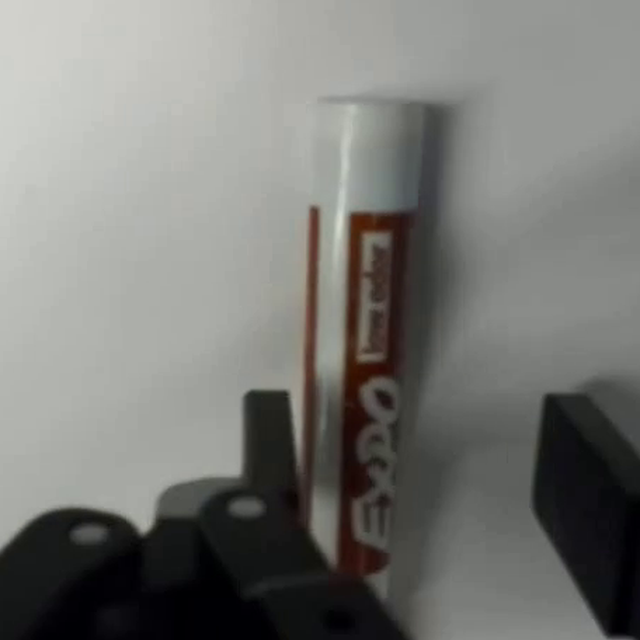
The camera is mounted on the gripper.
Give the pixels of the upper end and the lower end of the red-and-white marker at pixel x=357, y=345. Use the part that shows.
x=371, y=98 and x=343, y=591
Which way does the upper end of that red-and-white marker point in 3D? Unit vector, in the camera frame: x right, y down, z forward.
(0.05, -0.99, -0.15)
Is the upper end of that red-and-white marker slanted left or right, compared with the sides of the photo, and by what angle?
Right by 3°.
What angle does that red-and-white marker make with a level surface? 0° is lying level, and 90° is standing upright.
5°.
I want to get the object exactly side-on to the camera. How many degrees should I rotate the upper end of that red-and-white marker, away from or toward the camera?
Turn it away from the camera by 10°.
